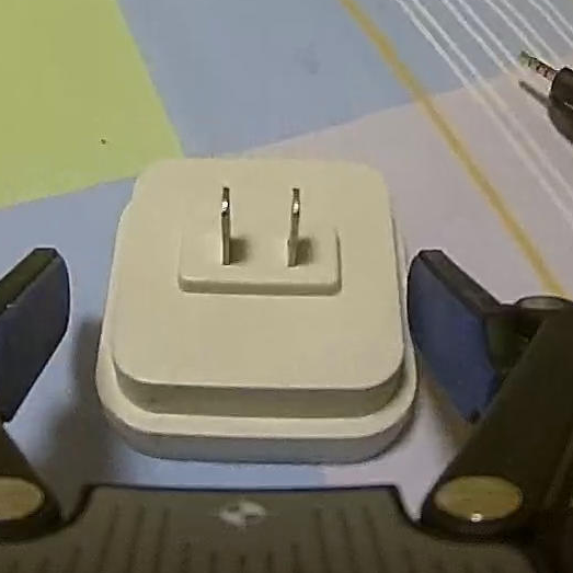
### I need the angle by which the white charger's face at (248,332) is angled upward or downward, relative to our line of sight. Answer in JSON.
{"direction": "up", "degrees": 25}

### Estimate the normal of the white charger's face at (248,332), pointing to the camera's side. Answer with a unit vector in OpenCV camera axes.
x=0.02, y=-0.47, z=-0.88

